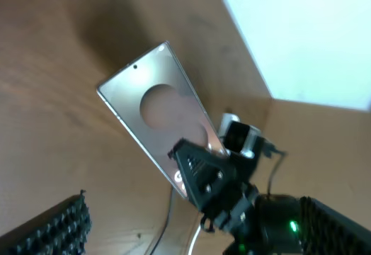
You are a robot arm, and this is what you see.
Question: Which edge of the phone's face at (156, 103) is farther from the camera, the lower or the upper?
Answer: Lower.

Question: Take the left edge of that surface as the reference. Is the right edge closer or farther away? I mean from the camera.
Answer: Farther away.

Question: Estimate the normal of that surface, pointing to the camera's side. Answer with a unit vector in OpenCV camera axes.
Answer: (0.48, 0.30, -0.82)

